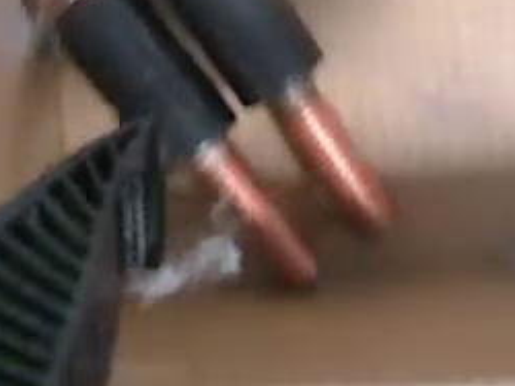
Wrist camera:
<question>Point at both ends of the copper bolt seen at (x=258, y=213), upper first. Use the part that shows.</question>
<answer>(x=206, y=145) and (x=312, y=285)</answer>
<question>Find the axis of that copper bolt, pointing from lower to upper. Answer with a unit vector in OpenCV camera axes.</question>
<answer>x=-0.59, y=-0.76, z=-0.27</answer>
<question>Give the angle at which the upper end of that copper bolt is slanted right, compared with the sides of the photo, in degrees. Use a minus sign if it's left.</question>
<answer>-37</answer>
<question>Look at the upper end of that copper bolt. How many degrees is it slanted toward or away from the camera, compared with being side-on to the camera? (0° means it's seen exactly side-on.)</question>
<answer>Toward the camera by 17°.</answer>
